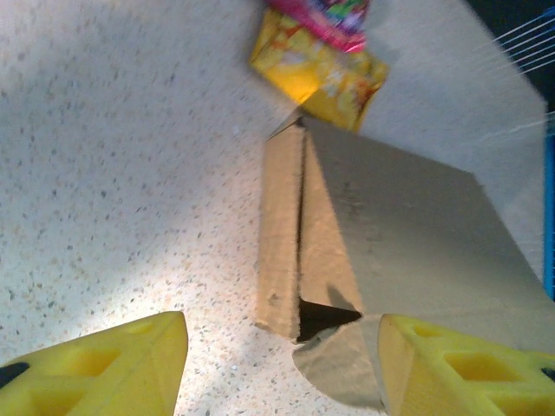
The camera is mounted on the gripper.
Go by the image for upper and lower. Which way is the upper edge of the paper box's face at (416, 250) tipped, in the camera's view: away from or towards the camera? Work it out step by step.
Normal (right, down, forward): x=0.52, y=-0.52, z=-0.68
Result: Away from the camera
